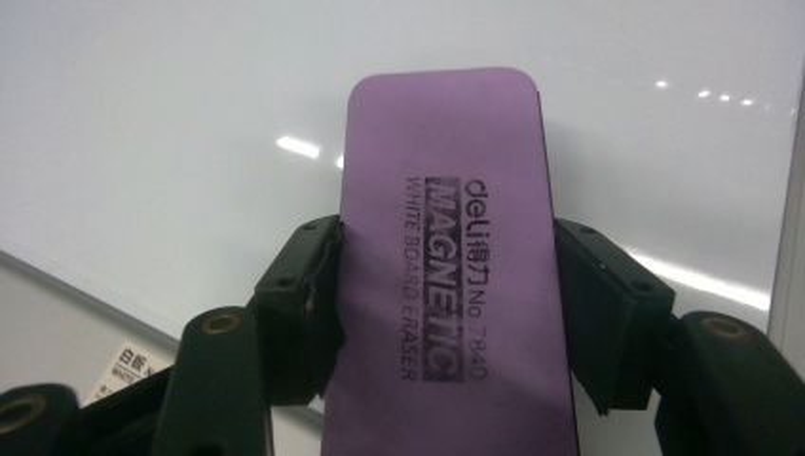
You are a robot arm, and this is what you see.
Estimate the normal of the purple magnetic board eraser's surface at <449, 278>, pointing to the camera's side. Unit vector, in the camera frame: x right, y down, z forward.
x=-0.13, y=-0.27, z=-0.96

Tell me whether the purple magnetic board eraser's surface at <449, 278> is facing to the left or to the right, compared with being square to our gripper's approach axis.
left

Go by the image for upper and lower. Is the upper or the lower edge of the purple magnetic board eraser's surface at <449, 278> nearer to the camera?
lower

